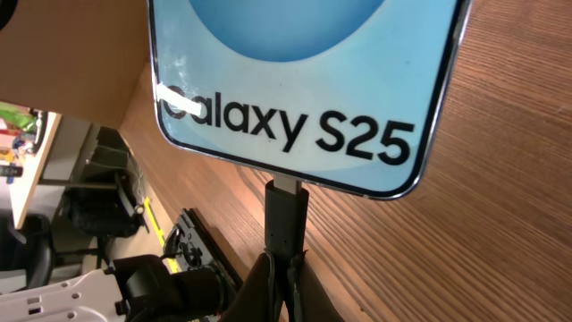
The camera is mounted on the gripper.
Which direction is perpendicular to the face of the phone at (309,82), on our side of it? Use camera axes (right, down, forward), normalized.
x=-0.41, y=0.26, z=-0.87
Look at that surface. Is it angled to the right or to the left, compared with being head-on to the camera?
left
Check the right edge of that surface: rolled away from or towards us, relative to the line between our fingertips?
towards
